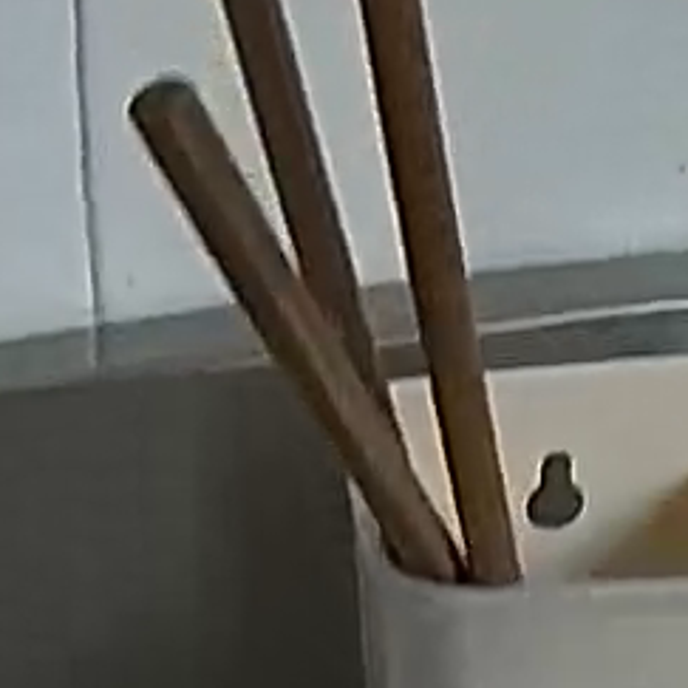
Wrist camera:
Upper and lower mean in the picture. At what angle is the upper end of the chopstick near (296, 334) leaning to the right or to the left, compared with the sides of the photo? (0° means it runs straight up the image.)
31° left
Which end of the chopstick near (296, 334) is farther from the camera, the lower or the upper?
lower
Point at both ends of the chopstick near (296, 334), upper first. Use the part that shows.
(150, 82) and (449, 584)
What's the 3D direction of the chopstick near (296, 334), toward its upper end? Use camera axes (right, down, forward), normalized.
[-0.38, -0.65, -0.66]
